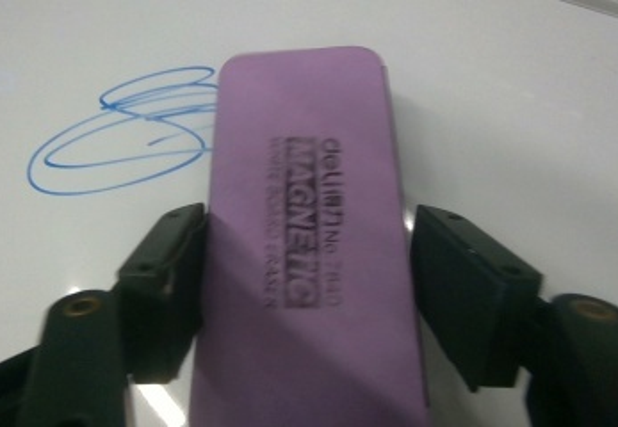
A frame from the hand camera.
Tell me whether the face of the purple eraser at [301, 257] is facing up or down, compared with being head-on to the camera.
Up.

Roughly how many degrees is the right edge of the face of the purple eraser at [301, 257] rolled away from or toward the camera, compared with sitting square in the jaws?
Toward the camera by 8 degrees.

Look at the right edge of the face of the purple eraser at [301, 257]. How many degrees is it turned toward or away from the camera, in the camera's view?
Toward the camera by 3 degrees.

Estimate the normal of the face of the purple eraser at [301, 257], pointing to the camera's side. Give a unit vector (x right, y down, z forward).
[-0.03, -0.35, -0.94]

